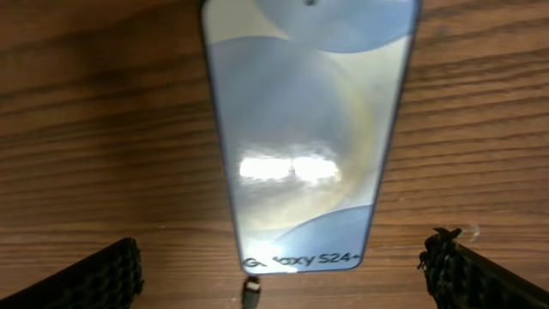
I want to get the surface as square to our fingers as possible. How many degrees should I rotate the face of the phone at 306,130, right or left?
turn it 3° left

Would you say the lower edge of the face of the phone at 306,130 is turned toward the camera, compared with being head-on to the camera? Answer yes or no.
no

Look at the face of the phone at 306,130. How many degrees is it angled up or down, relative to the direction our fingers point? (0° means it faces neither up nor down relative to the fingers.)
8° down

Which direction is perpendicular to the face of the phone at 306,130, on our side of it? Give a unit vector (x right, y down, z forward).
x=0.04, y=0.56, z=-0.83

